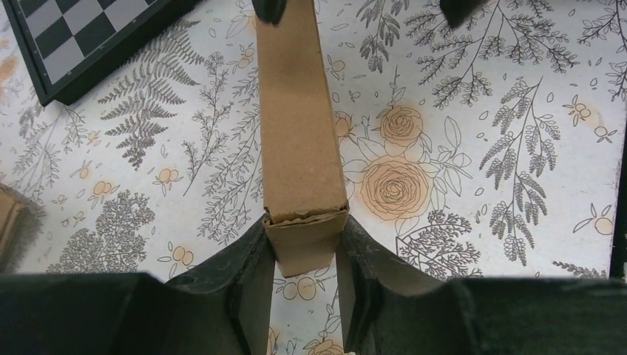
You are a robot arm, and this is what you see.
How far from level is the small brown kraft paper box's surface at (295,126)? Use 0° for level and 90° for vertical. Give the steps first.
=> Normal (right, down, forward): (-0.03, -0.42, -0.91)
Up: (-0.25, -0.32, -0.91)
Result: 14 deg
